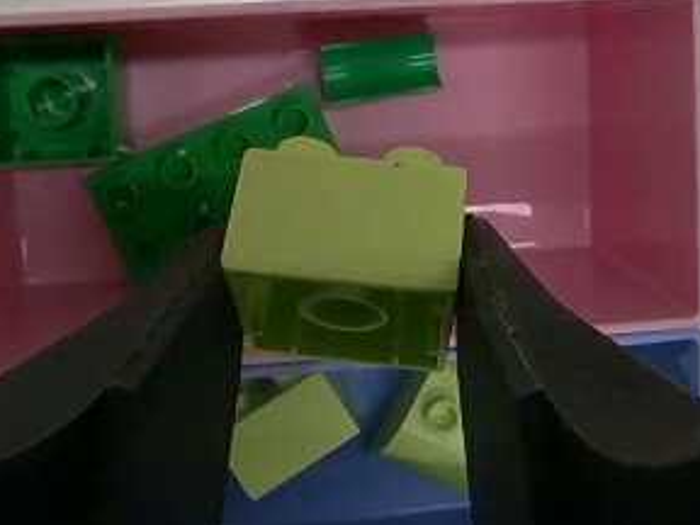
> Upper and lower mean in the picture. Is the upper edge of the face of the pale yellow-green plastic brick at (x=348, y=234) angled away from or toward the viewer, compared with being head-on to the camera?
Away from the viewer
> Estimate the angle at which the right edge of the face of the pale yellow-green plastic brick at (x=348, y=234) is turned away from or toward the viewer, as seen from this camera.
0°
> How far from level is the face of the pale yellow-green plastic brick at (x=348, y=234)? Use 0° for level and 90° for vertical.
41°
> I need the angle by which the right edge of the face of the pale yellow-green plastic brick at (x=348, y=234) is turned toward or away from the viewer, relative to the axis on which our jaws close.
Away from the viewer by 2°
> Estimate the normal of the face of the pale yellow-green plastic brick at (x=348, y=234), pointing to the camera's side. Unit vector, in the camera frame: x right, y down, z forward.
x=0.00, y=-0.47, z=-0.88
